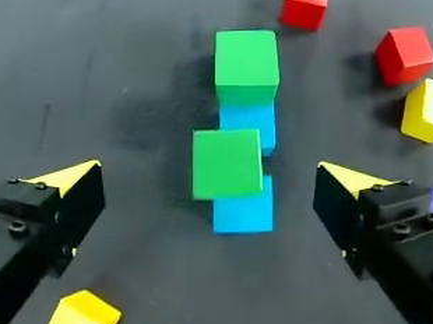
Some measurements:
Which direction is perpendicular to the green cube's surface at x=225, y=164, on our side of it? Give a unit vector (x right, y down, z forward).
x=-0.08, y=-0.13, z=-0.99

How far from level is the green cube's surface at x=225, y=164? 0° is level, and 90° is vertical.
0°

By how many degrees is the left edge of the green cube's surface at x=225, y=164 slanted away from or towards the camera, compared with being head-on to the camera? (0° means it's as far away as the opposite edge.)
3° away

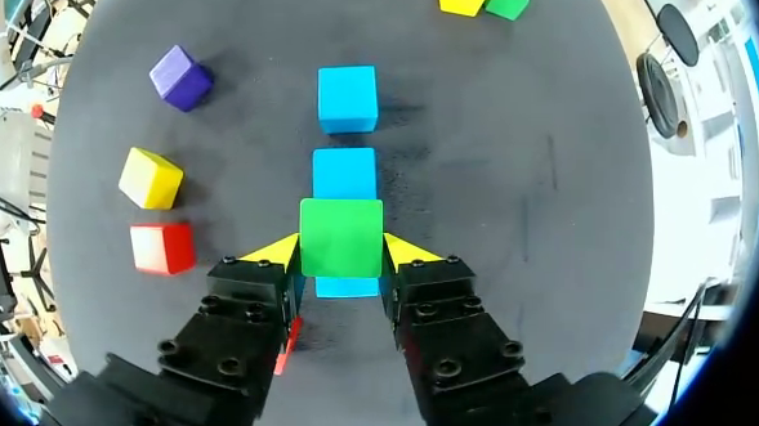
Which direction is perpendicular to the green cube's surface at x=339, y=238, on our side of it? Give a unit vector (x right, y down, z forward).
x=0.10, y=-0.05, z=-0.99

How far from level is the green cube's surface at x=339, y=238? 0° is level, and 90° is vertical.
5°

